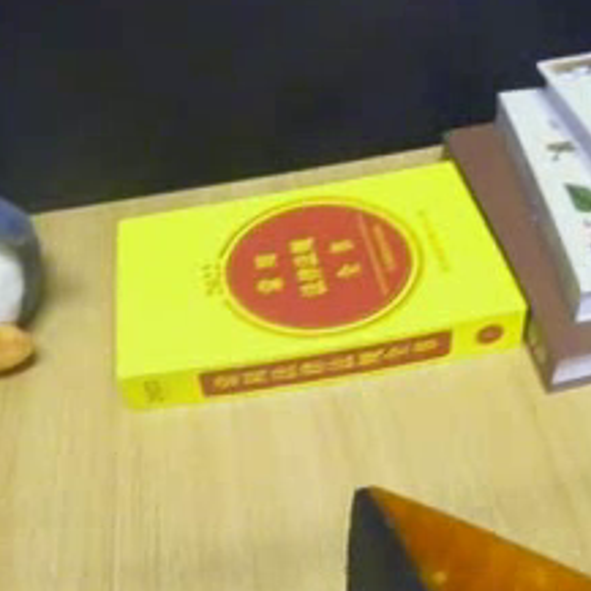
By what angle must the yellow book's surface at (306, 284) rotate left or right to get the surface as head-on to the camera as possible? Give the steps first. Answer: Normal (right, down, forward): (-0.10, -0.69, -0.72)
Result: turn it right by 7 degrees
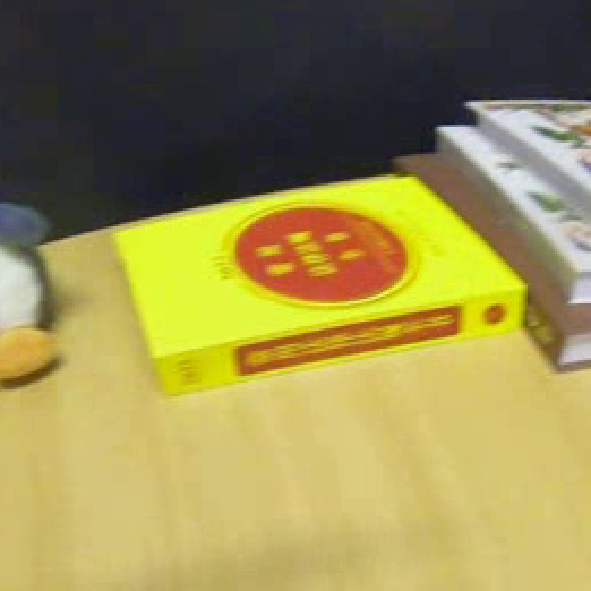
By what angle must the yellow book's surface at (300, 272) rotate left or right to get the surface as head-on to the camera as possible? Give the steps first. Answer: Normal (right, down, forward): (-0.07, -0.79, -0.61)
Result: turn it right by 7 degrees
